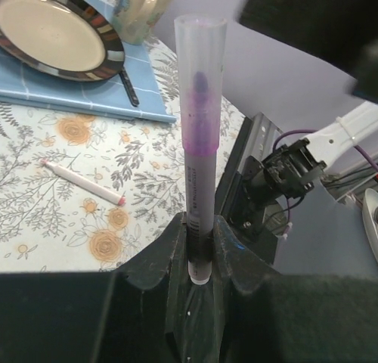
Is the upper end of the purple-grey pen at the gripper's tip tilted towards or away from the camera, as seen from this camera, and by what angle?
towards the camera by 44 deg

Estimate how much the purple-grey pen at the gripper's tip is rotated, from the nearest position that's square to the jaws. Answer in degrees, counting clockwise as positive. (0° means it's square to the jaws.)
1

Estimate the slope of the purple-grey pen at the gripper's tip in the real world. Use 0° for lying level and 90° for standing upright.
54 deg

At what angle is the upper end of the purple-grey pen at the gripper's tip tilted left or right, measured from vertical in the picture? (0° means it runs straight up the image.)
right by 1 deg

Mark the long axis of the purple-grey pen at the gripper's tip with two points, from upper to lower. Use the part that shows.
(202, 14) and (198, 283)

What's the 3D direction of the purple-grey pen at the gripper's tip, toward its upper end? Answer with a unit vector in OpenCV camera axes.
x=-0.01, y=-0.75, z=-0.66

